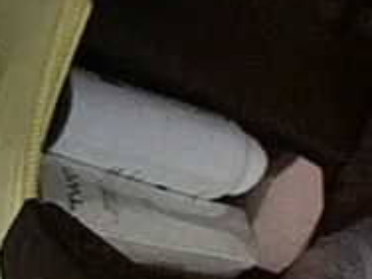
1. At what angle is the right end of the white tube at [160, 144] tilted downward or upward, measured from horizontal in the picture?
17° down
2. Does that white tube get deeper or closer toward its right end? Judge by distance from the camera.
deeper
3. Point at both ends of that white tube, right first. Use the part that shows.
[263, 175] and [59, 111]
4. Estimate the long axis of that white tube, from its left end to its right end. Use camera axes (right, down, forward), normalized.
(0.62, 0.21, 0.75)
